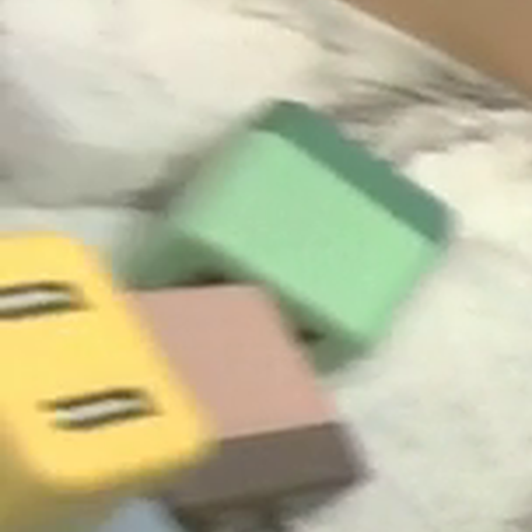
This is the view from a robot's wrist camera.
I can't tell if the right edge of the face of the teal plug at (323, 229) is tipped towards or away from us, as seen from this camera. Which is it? away
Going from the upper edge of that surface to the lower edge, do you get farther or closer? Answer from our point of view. closer
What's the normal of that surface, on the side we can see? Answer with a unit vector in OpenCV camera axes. x=0.47, y=-0.40, z=-0.79
